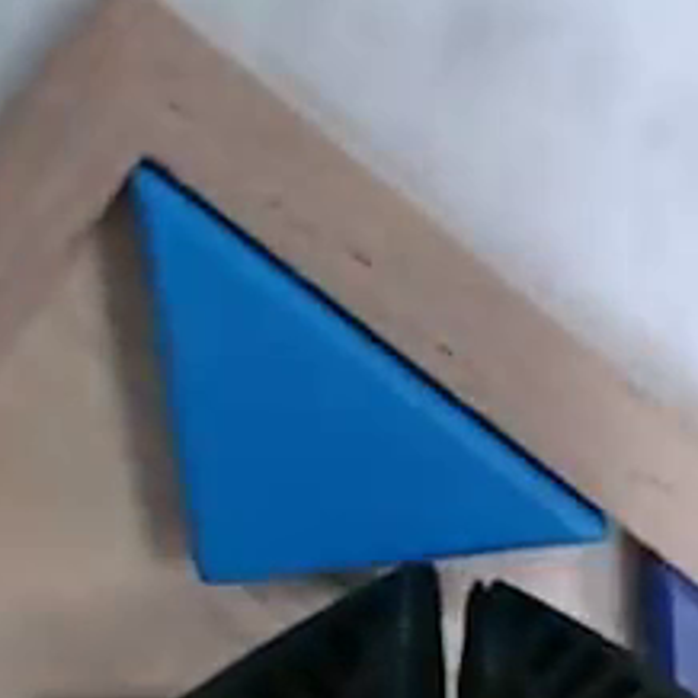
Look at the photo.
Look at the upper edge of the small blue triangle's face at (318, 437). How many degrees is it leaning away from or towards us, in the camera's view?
towards by 14 deg
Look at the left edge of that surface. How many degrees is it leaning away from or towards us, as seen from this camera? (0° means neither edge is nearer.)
away by 5 deg
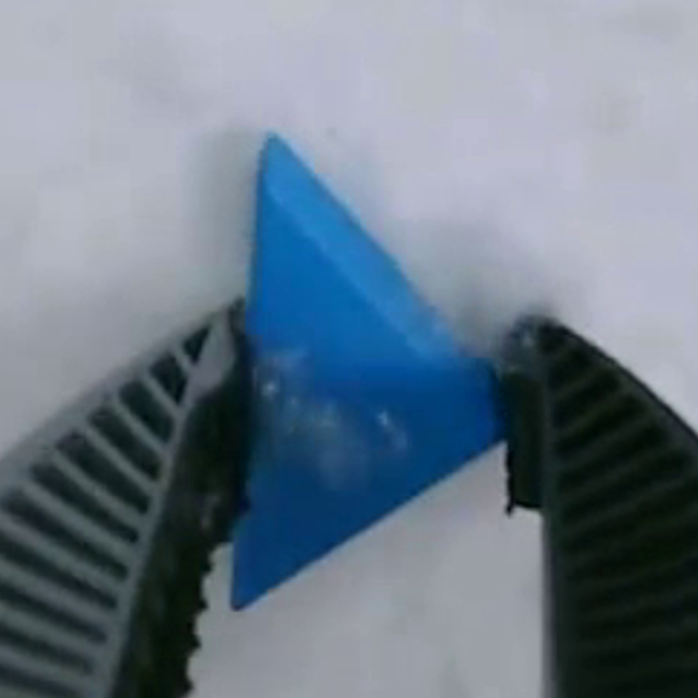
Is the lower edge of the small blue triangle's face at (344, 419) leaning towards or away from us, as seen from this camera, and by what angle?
away by 28 deg
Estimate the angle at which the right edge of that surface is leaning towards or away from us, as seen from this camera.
towards by 5 deg
